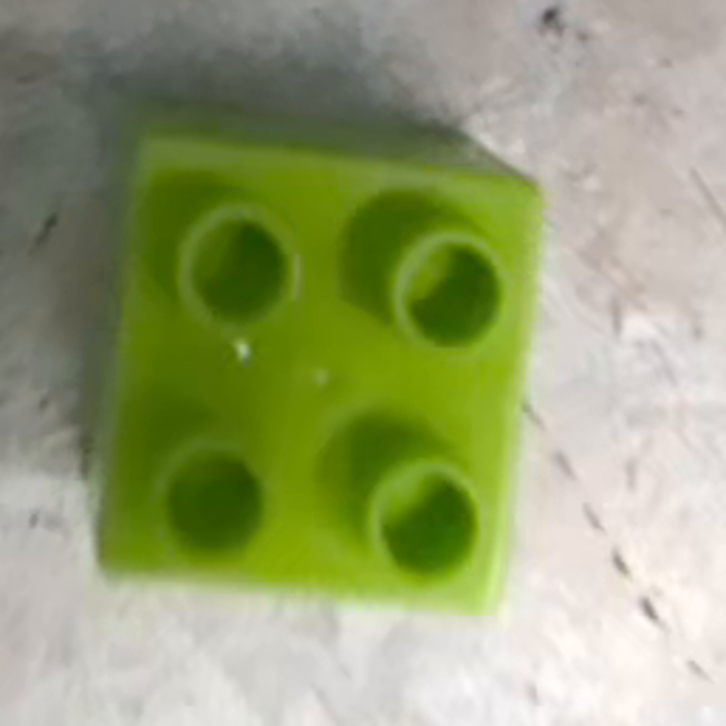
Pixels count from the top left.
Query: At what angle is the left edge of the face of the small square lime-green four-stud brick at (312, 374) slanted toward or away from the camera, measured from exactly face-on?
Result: 7 deg toward.
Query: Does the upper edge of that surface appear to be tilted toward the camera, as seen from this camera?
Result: Yes.
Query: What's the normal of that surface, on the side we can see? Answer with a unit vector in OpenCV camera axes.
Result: x=0.15, y=0.21, z=-0.96
